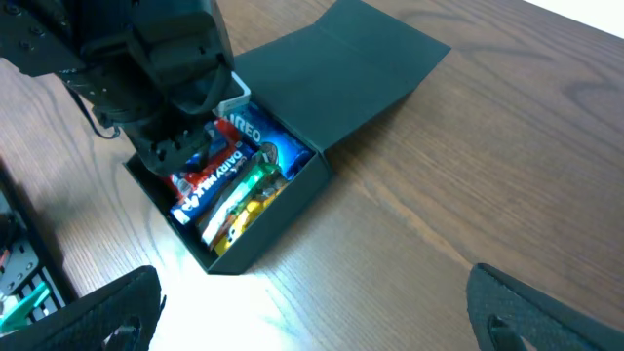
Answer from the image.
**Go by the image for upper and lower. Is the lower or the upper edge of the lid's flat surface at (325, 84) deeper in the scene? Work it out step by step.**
Normal (right, down, forward): x=0.10, y=-0.59, z=-0.80
Result: The upper edge

